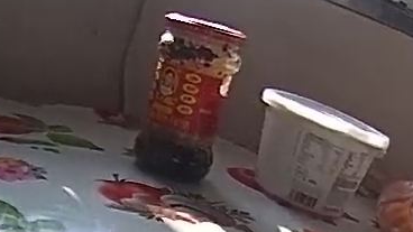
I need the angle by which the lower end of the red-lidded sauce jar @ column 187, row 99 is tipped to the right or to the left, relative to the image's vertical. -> to the left by 14 degrees
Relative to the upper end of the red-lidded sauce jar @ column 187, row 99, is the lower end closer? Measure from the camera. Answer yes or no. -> no
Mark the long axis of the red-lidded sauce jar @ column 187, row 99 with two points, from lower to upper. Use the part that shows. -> column 167, row 179 and column 206, row 20
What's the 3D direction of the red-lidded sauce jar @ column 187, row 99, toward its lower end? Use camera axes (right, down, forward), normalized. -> (-0.27, 0.95, 0.18)
